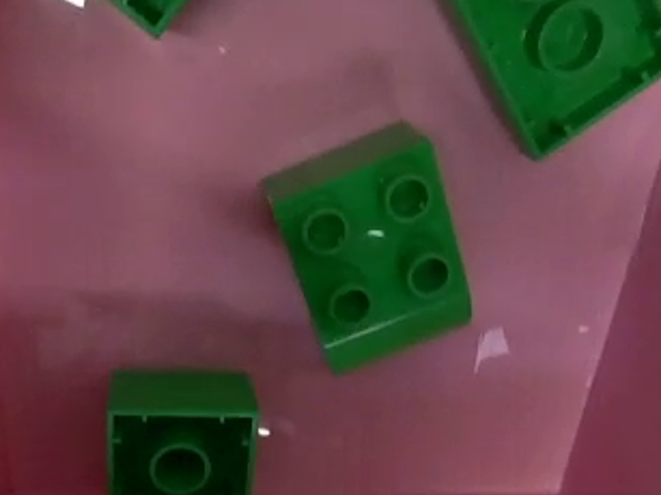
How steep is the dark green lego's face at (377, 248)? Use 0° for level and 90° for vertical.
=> 4°
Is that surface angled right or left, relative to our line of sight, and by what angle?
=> right by 12°
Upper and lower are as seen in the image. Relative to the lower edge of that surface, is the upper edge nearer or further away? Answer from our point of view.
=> nearer
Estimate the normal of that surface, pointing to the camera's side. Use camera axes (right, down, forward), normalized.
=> [0.16, 0.24, -0.96]
